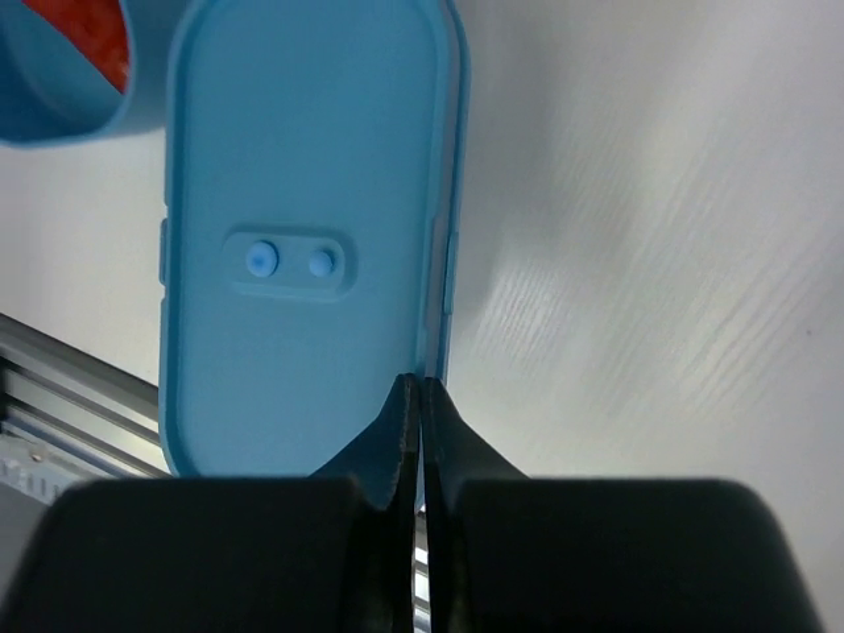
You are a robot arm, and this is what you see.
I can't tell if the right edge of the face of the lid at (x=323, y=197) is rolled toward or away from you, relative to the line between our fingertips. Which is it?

Toward.

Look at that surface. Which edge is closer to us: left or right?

Right.

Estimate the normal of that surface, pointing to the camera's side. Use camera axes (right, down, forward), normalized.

x=-0.30, y=0.10, z=-0.95

